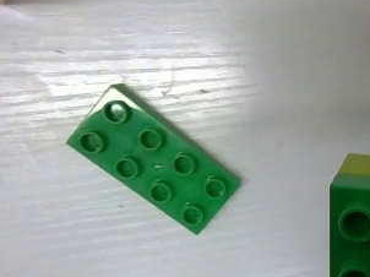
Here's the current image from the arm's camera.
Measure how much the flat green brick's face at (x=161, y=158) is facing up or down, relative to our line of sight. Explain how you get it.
Normal (right, down, forward): [-0.11, 0.12, -0.99]
Result: 9° down
